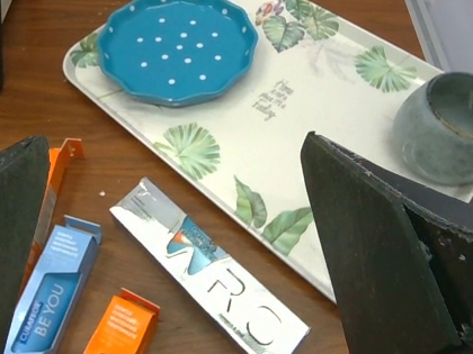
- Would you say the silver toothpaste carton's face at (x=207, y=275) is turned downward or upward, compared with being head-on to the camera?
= up
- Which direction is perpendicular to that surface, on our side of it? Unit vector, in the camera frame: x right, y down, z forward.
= x=0.08, y=-0.46, z=-0.89
